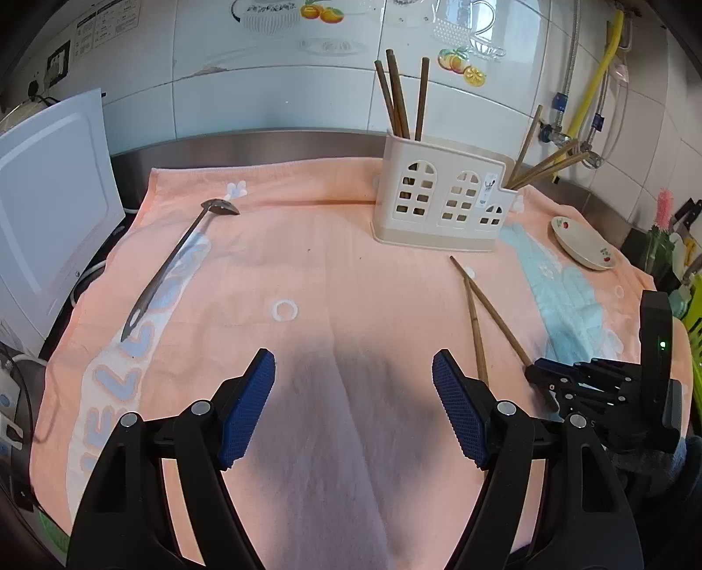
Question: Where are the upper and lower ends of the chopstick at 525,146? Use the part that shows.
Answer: 541,105 and 507,188

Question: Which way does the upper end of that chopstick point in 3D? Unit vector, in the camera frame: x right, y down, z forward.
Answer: x=0.31, y=-0.79, z=-0.53

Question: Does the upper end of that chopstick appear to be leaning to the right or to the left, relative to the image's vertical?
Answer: right

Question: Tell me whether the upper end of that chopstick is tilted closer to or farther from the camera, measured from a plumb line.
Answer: farther

